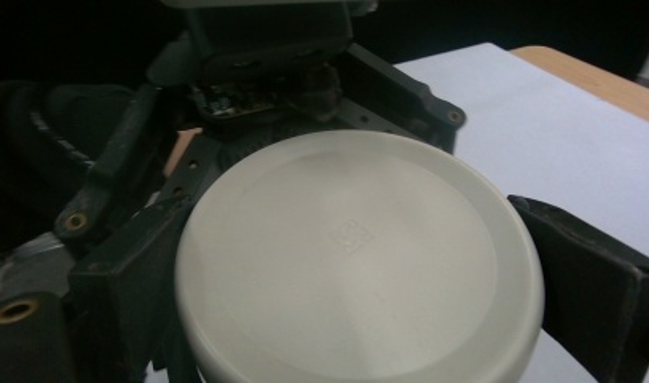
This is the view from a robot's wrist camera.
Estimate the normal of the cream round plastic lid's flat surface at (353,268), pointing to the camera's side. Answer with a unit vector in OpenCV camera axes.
[0.02, -0.65, -0.76]
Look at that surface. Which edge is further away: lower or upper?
The upper edge.
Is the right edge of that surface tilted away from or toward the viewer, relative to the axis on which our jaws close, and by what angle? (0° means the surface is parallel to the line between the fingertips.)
1° toward the viewer.
